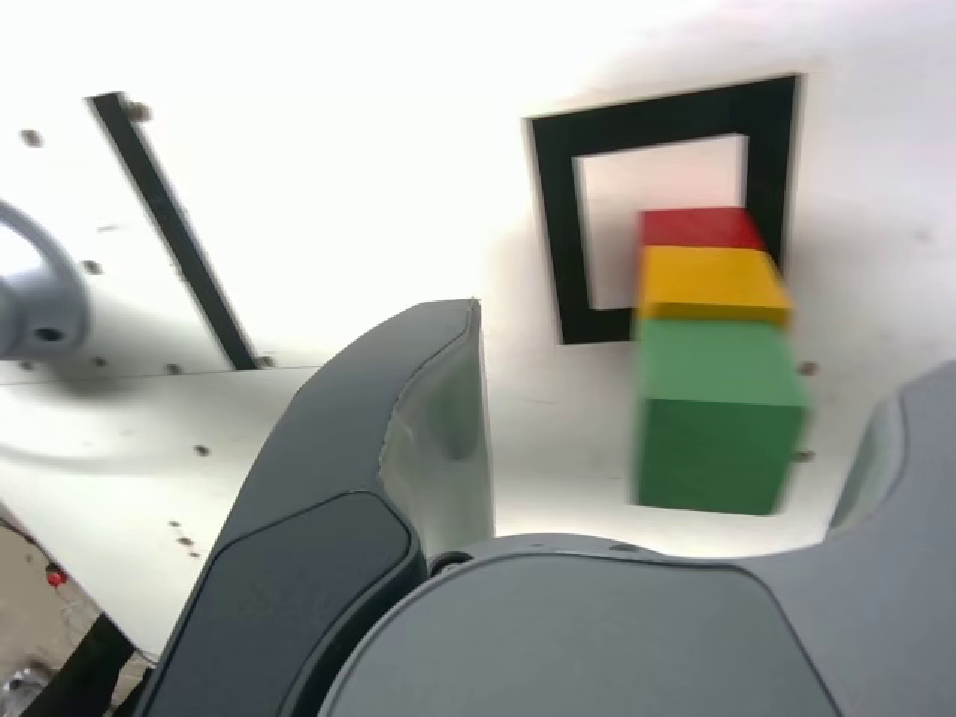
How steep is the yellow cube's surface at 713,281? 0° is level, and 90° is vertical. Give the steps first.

Normal (right, down, forward): [-0.08, -0.85, -0.53]
Up: [-0.18, 0.57, -0.80]
Result: 87°

